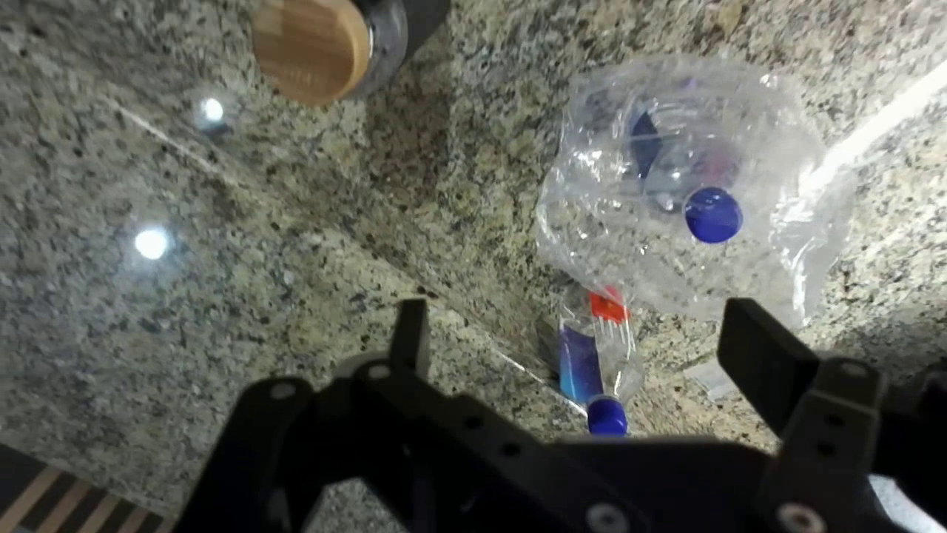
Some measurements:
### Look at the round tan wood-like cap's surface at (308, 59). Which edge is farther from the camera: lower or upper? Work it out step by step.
Normal (right, down, forward): x=-0.08, y=0.50, z=-0.86
Result: Lower

